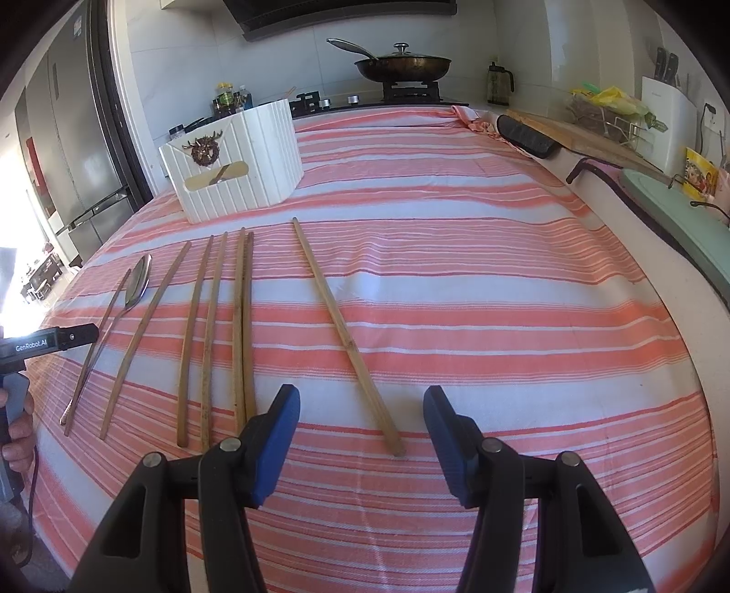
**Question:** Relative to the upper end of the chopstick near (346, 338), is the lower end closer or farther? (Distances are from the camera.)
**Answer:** closer

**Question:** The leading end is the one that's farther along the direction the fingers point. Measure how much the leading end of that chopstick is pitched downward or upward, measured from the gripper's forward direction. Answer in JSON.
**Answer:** {"direction": "up", "degrees": 30}

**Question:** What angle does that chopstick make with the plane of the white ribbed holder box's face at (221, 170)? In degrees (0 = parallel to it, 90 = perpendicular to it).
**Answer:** 67°

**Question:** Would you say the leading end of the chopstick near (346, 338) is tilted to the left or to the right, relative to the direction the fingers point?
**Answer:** left

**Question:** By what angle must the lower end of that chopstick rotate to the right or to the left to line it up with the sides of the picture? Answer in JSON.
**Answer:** {"turn": "left", "degrees": 24}

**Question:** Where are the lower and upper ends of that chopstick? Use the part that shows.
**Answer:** (401, 456) and (293, 217)

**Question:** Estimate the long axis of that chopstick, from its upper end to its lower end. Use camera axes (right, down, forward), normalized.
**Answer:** [0.36, 0.61, -0.70]

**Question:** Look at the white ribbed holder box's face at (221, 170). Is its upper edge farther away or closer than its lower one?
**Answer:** closer

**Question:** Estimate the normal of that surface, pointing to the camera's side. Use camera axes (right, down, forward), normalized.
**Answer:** [-0.03, 0.70, -0.72]

